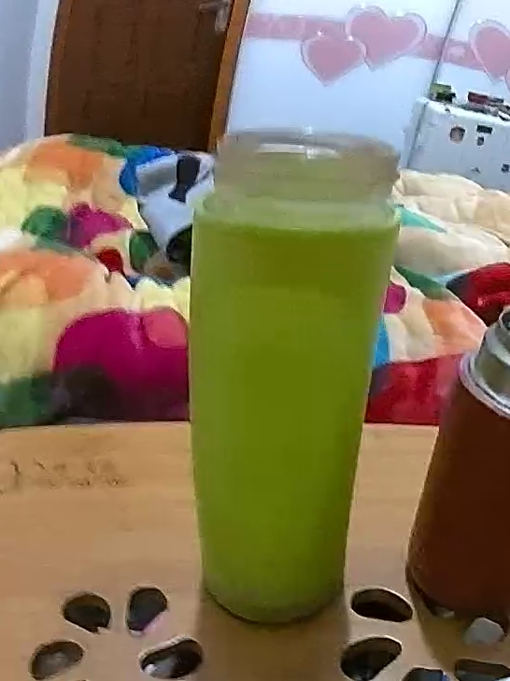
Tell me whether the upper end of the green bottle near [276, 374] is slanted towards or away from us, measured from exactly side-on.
towards

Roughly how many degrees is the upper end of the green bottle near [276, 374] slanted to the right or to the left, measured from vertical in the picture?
right by 5 deg

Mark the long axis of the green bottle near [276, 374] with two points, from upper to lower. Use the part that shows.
[313, 132] and [268, 621]

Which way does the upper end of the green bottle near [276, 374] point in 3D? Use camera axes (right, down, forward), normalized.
(0.05, -0.90, -0.44)

